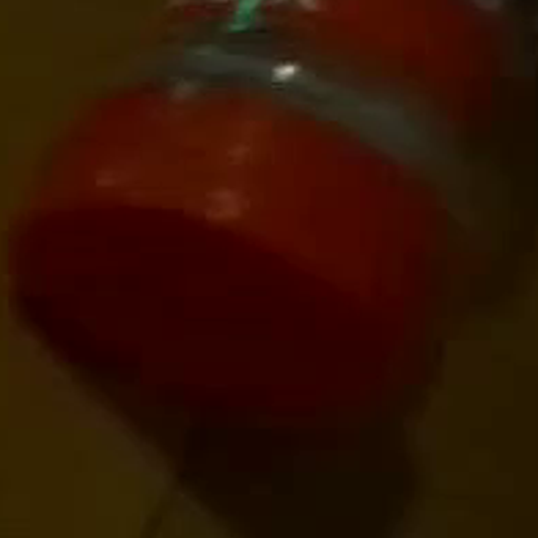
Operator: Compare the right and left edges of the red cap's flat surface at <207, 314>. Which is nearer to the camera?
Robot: the right edge
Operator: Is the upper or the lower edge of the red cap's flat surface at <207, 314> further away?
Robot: the lower edge
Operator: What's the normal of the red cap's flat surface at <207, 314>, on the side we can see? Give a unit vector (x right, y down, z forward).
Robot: x=-0.33, y=0.80, z=-0.50
